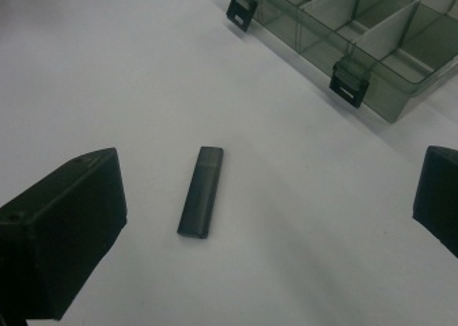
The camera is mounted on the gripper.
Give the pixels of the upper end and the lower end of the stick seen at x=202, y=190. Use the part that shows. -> x=212, y=146 and x=192, y=237
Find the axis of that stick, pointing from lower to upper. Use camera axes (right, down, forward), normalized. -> (0.17, -0.87, 0.46)
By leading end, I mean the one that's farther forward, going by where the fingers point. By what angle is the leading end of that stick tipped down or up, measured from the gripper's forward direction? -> 43° up
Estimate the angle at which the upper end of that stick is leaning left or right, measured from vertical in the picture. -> 13° right
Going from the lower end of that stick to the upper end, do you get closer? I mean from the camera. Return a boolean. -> false
